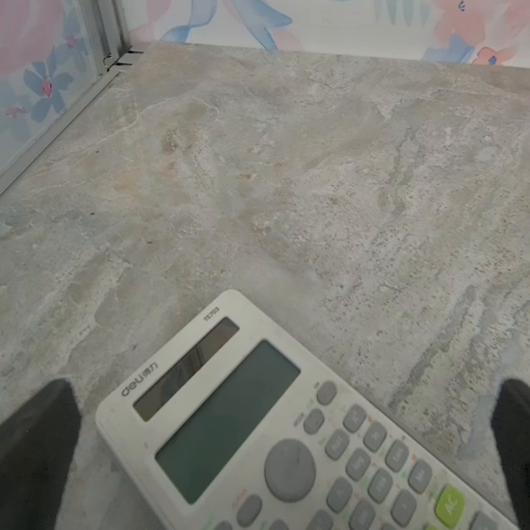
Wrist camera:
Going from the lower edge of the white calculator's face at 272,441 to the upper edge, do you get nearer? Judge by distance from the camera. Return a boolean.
false
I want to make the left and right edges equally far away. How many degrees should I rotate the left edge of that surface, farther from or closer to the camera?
turn it 3 degrees closer to the camera
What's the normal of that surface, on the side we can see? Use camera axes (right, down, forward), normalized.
[-0.06, -0.64, -0.76]
